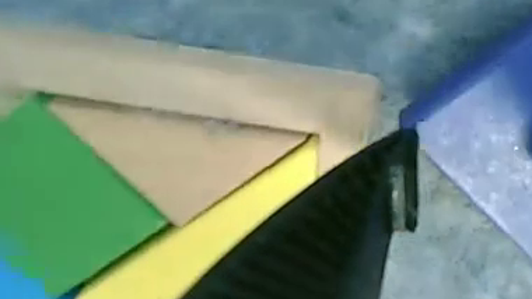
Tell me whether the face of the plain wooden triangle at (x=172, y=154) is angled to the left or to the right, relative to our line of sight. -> Left.
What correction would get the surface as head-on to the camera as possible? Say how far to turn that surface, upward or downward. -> Turn it up by 31°.
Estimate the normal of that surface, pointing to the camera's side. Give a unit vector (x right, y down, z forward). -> x=-0.27, y=0.48, z=-0.84
